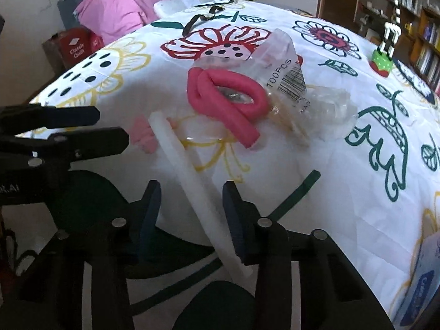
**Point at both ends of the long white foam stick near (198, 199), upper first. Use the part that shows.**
(154, 111) and (245, 283)

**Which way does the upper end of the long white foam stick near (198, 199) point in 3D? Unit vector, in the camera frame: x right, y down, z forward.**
x=-0.49, y=-0.79, z=0.37

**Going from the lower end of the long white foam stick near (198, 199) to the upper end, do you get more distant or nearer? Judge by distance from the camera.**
more distant

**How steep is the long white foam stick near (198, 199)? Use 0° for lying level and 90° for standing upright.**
3°

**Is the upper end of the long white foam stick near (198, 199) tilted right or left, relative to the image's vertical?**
left

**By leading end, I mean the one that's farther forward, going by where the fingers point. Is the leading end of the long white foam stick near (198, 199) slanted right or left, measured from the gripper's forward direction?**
left

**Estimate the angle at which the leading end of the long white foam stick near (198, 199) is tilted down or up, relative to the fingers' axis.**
up by 37°

